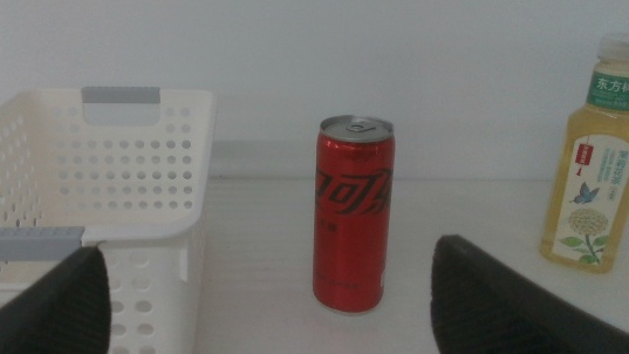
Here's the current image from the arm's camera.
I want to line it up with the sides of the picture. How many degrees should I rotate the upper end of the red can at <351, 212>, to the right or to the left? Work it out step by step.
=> Ends: upper <352, 117>; lower <350, 312>
Result: Turn it 1 degree left.
